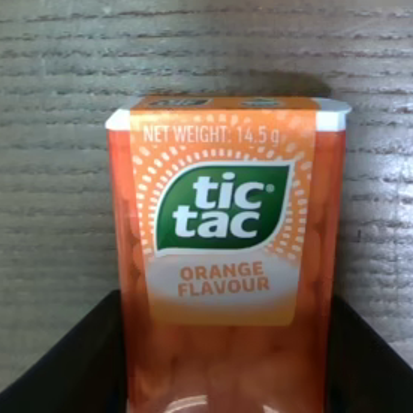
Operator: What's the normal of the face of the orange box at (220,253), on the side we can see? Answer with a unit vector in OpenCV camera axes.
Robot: x=-0.05, y=0.31, z=-0.95
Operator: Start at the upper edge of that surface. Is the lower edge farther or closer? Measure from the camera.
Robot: Farther.
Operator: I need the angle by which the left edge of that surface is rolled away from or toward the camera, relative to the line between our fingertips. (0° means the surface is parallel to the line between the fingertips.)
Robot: 2 degrees toward.
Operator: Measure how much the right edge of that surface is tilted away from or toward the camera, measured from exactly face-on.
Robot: 1 degree toward.
